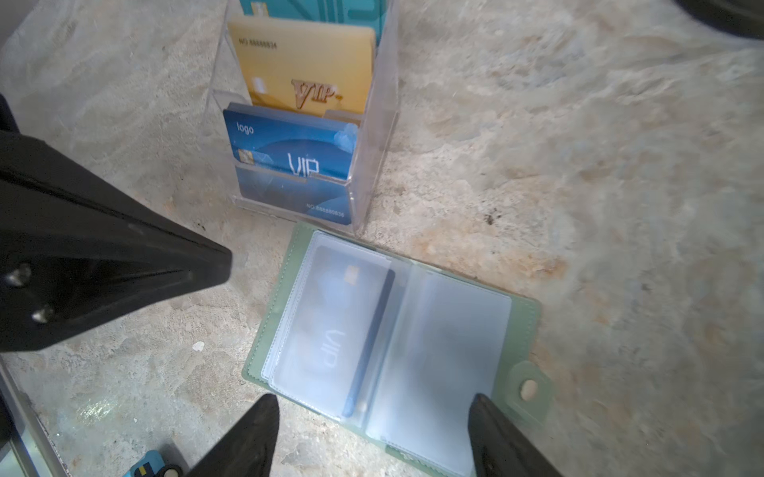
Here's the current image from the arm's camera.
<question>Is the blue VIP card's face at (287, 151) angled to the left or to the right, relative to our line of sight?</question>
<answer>Left.</answer>
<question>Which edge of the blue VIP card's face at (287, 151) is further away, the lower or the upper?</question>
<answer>Lower.</answer>
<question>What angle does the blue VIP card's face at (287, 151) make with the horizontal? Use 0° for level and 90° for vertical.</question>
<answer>47°.</answer>
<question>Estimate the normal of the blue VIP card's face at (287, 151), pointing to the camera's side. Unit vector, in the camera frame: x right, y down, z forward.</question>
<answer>x=-0.30, y=0.53, z=-0.79</answer>
